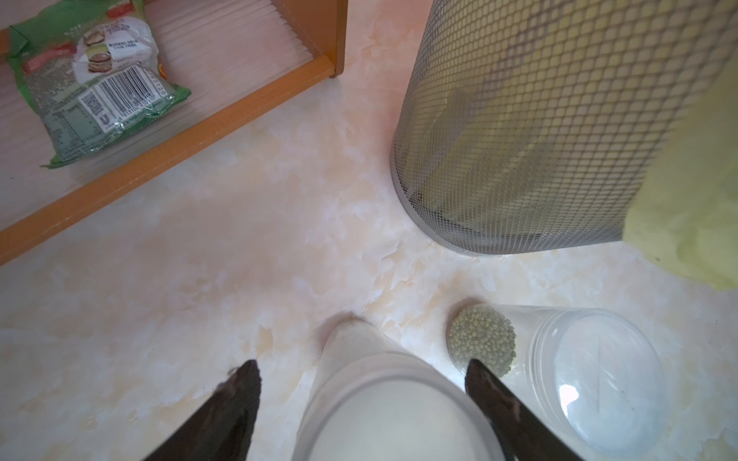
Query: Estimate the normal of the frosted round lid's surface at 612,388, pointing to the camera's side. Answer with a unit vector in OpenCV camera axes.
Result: x=0.05, y=-0.29, z=-0.96
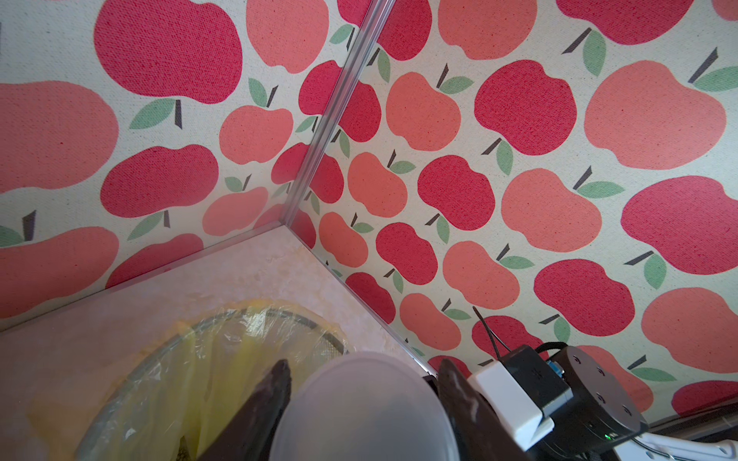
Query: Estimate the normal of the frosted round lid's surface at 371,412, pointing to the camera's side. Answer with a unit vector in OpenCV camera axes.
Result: x=0.06, y=-0.48, z=-0.88
